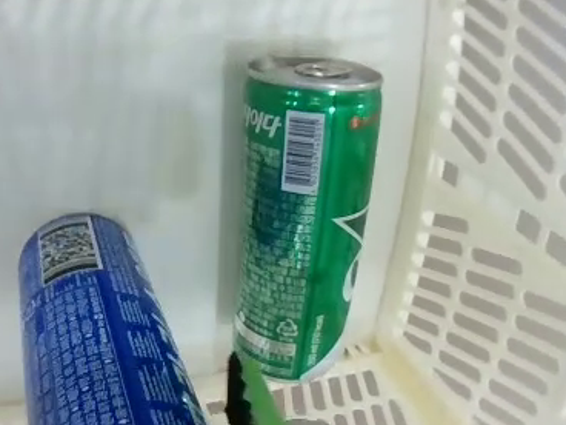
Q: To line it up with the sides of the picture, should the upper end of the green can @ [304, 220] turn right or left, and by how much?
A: turn it 7 deg left
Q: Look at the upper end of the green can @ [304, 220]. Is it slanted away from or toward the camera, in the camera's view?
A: toward
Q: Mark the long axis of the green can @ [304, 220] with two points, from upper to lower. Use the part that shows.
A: [319, 57] and [280, 381]
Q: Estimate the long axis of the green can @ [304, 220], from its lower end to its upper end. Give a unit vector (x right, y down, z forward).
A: (0.09, -0.91, -0.41)
